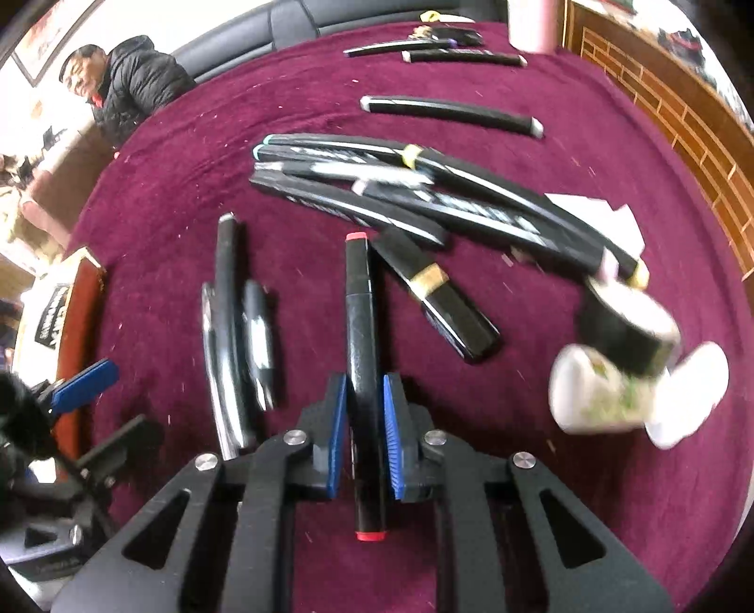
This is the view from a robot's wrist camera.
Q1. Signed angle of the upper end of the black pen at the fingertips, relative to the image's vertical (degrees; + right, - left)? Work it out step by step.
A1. Ends: upper column 355, row 232; lower column 374, row 541
Result: -4

